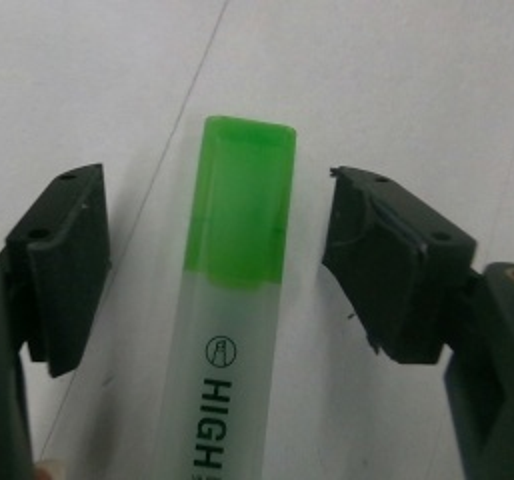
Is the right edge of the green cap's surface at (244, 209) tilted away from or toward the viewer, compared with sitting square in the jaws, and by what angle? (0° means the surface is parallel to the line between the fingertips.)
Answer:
Away by 2°.
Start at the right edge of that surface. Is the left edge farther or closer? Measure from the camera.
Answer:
Closer.
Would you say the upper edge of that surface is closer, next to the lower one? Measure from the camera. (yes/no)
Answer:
No.
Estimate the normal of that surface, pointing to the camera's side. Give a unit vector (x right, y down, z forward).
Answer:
(0.19, -0.16, -0.97)
